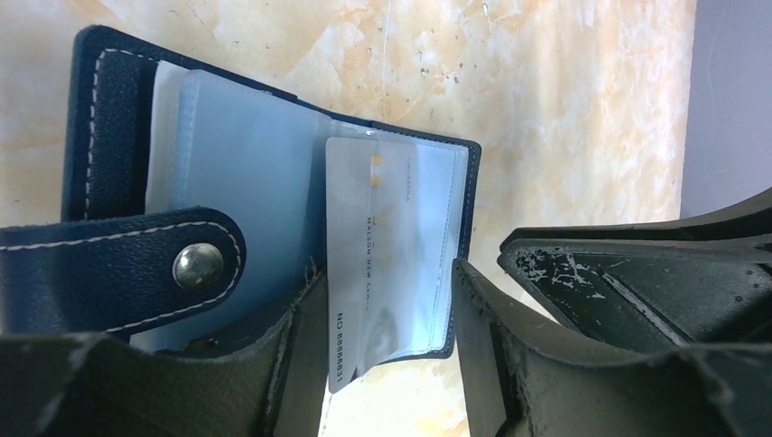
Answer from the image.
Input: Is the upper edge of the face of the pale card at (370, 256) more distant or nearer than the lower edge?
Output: nearer
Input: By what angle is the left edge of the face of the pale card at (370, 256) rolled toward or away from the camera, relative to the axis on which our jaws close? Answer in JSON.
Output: {"direction": "toward", "degrees": 53}
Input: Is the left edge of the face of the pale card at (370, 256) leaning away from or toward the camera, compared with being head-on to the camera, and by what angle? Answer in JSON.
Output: {"direction": "toward", "degrees": 52}
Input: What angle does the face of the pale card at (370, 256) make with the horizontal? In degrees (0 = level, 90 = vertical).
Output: 15°
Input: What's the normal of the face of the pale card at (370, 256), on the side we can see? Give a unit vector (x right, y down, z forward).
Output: x=0.79, y=0.12, z=-0.60
